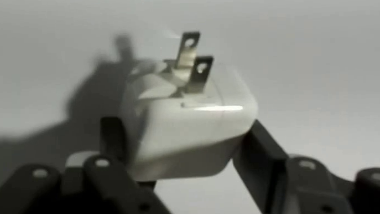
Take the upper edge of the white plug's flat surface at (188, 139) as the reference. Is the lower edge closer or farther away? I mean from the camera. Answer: Farther away.
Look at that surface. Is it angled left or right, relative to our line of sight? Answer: Right.
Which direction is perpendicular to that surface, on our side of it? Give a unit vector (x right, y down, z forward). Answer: [0.30, 0.61, -0.73]
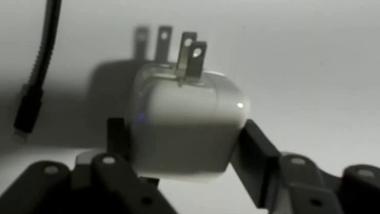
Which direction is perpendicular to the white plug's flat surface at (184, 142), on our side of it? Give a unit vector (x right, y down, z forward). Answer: [0.28, 0.47, -0.84]
